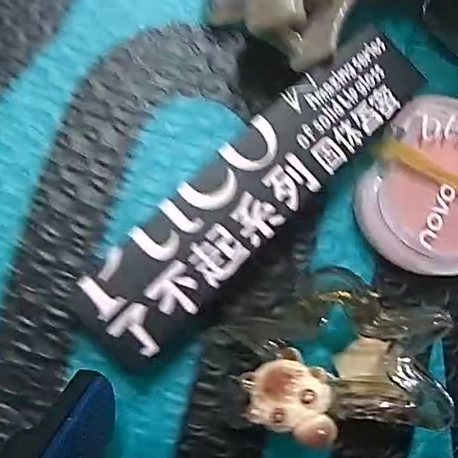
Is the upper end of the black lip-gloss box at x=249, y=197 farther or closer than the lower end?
Farther

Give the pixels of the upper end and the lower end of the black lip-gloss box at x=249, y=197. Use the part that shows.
x=400, y=50 and x=102, y=349

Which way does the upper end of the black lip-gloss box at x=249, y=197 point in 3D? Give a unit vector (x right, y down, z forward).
(0.69, -0.70, 0.18)

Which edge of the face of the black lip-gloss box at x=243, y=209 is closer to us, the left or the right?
Left

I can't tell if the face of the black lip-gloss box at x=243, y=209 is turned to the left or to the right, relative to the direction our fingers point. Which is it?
Right

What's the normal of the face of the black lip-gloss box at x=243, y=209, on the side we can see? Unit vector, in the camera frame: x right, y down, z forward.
(0.12, -0.16, -0.98)

